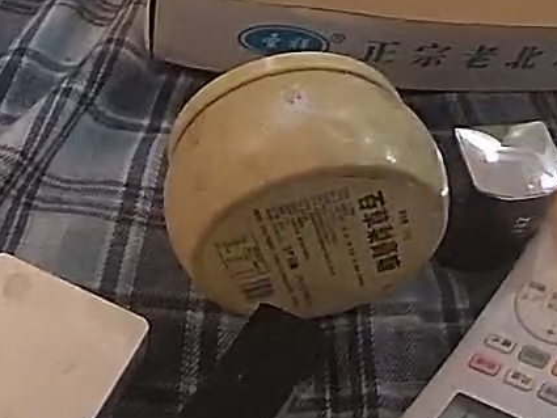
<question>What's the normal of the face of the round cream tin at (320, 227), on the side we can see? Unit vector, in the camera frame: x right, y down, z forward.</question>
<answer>[0.18, 0.72, -0.67]</answer>
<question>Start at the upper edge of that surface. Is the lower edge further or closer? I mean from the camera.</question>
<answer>Further</answer>
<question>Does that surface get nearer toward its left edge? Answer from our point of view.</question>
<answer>Yes</answer>
